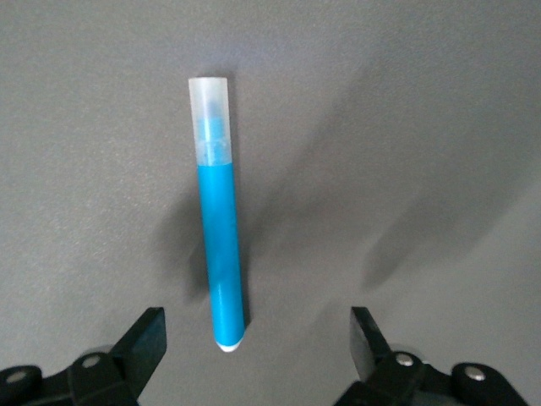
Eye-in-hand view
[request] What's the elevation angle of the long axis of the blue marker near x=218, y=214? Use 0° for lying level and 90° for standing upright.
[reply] 1°
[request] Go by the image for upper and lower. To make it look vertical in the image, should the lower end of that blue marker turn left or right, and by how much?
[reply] Turn it 4° left
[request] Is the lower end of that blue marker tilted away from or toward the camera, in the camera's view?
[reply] Away from the camera
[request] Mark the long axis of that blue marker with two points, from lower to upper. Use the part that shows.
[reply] x=229, y=351 and x=208, y=77
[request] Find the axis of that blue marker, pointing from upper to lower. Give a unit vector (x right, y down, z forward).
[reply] x=0.02, y=0.95, z=0.32
